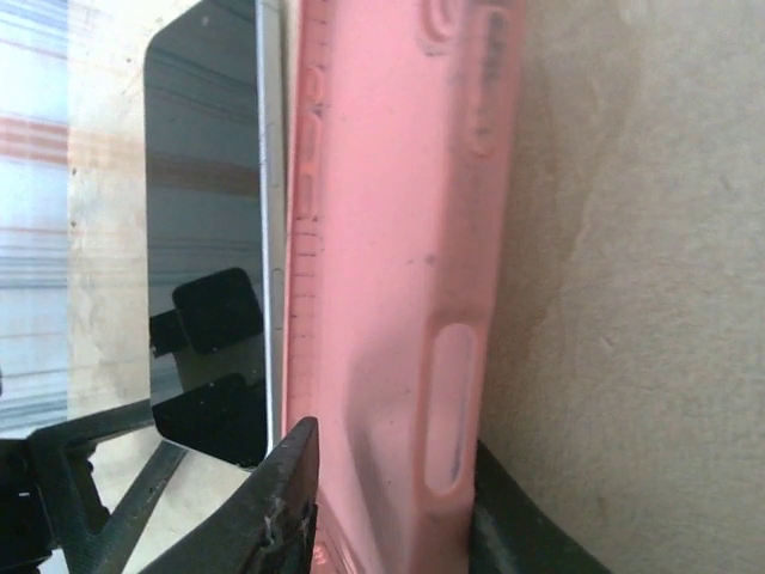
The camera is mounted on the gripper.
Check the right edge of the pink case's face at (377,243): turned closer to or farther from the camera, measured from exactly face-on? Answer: closer
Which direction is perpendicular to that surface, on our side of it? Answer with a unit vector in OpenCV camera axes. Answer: [-0.81, -0.01, -0.58]
